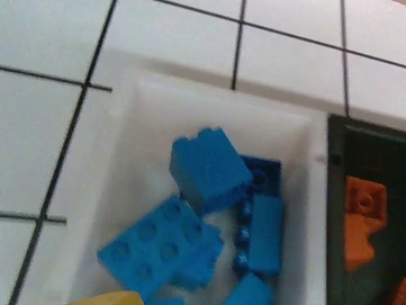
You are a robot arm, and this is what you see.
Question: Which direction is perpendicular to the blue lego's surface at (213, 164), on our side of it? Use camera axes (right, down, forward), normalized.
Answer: x=0.13, y=-0.46, z=-0.88

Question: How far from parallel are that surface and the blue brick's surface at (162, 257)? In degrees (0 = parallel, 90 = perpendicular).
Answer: 4°

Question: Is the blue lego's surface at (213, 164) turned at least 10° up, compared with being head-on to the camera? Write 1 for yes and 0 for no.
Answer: 1

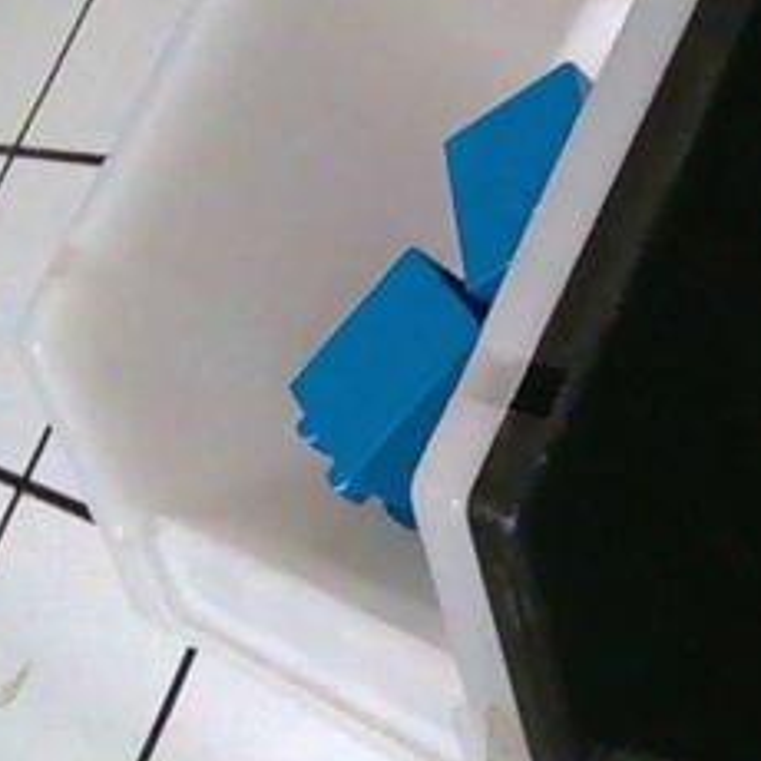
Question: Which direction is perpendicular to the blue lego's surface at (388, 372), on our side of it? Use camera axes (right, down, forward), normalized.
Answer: x=-0.68, y=-0.37, z=-0.63

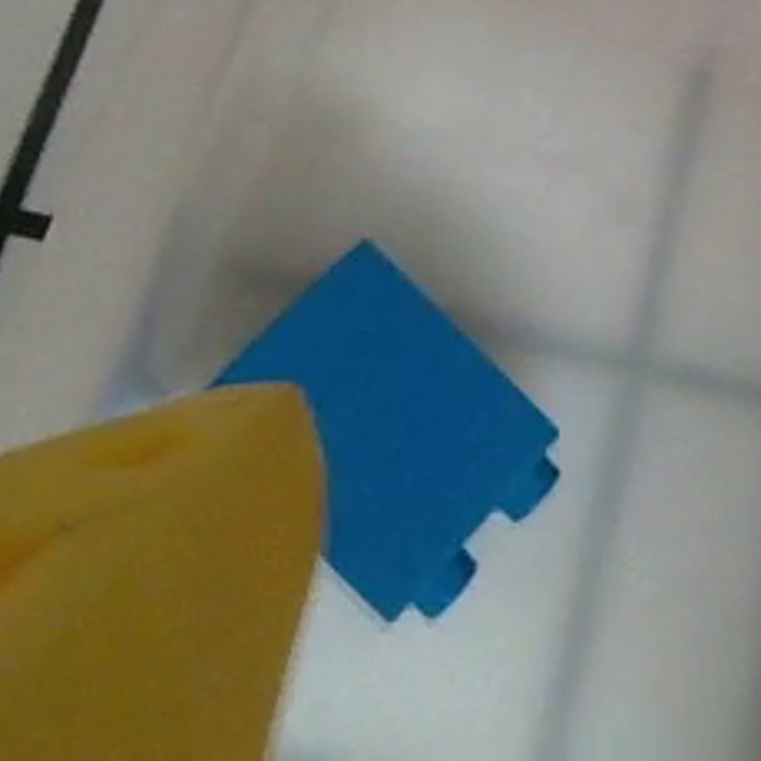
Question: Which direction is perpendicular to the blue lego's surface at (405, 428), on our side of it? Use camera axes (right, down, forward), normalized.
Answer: x=0.00, y=-0.01, z=-1.00

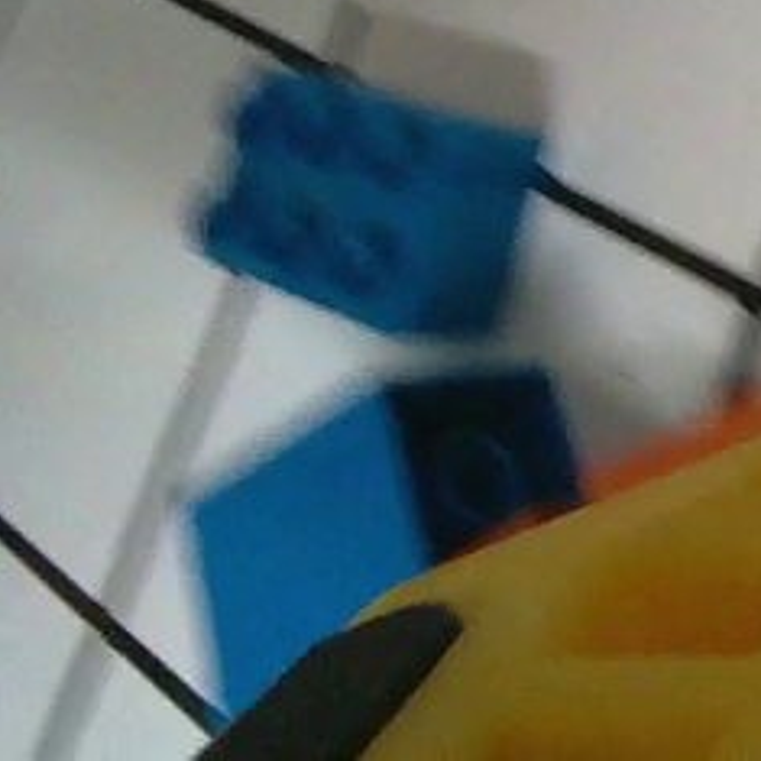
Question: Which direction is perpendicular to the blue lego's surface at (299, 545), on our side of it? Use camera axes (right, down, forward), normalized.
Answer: x=-0.76, y=0.02, z=-0.65

